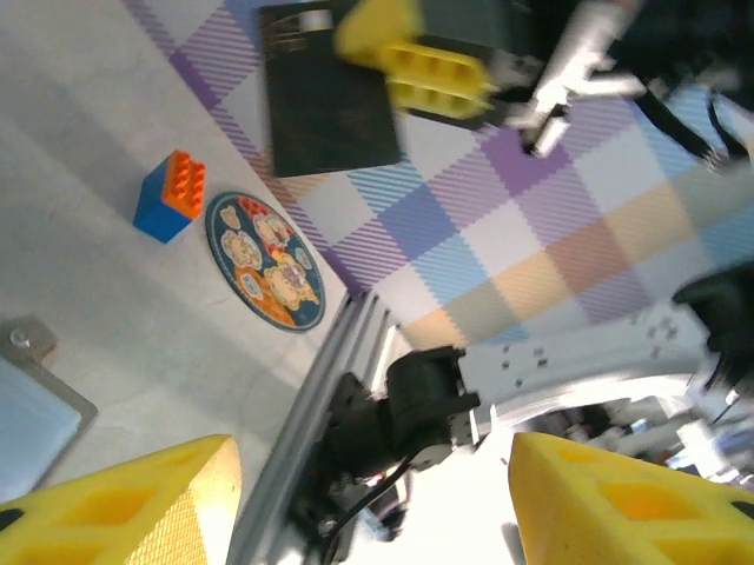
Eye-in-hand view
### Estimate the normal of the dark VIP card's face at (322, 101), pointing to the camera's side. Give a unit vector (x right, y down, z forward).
(0.05, -0.23, -0.97)

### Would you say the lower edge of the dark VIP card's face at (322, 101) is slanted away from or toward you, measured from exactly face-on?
Toward.

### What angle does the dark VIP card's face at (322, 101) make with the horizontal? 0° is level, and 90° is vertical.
60 degrees.

